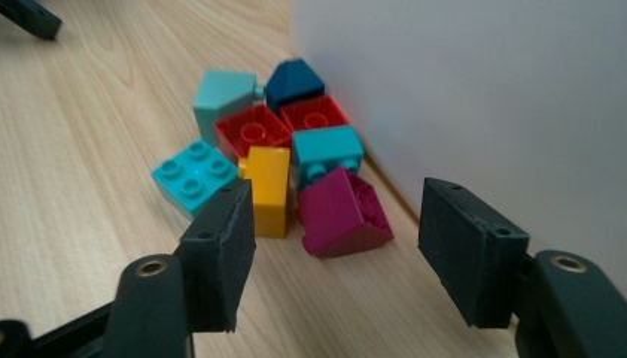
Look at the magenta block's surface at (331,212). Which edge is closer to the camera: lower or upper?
the lower edge
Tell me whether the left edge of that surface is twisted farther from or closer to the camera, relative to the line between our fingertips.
farther from the camera
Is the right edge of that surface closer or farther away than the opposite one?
closer
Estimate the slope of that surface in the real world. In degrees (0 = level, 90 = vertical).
44°
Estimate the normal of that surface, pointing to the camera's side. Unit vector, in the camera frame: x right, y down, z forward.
(-0.60, -0.26, -0.76)
